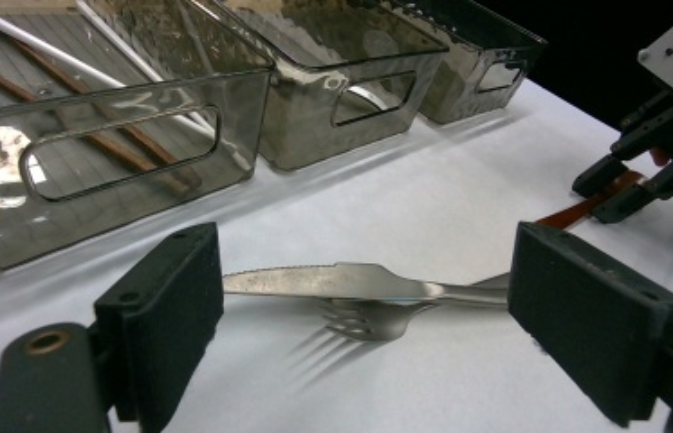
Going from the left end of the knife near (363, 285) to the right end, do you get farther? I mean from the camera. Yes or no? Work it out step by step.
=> Ends: right (510, 296); left (224, 275)
Axis, left to right (right, down, forward): [0.93, 0.13, 0.34]
Result: Yes.
